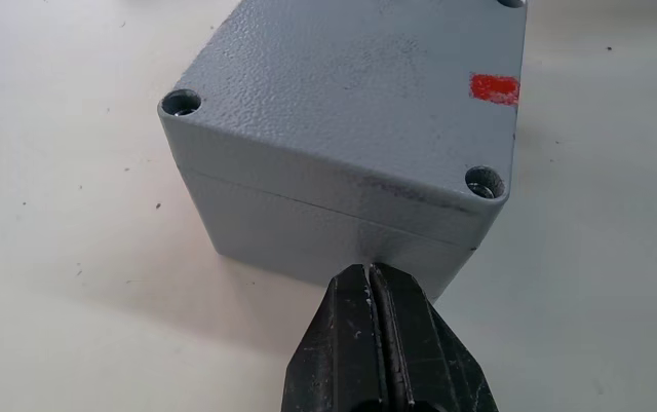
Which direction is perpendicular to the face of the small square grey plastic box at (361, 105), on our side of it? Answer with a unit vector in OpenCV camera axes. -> [0.07, -0.58, -0.81]
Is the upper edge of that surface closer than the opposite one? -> no
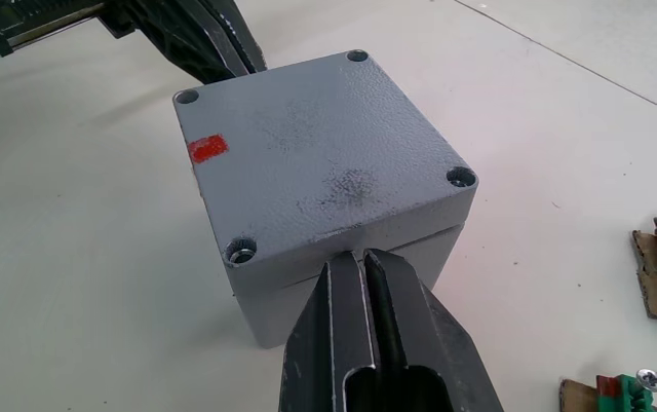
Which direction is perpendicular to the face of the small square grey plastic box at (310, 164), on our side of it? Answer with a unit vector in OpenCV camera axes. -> [-0.01, -0.66, -0.75]
